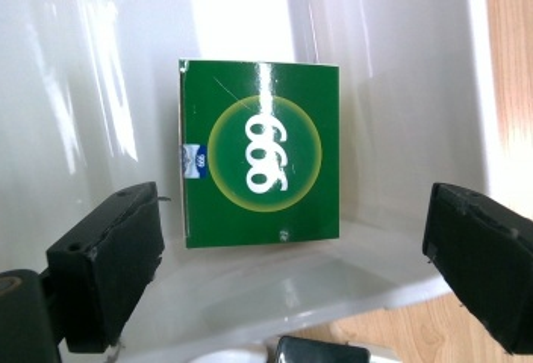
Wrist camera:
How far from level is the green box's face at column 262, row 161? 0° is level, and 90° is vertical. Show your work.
Normal (right, down, forward): x=0.20, y=0.08, z=-0.98
Up: x=0.19, y=0.06, z=-0.98
Result: 1 deg.

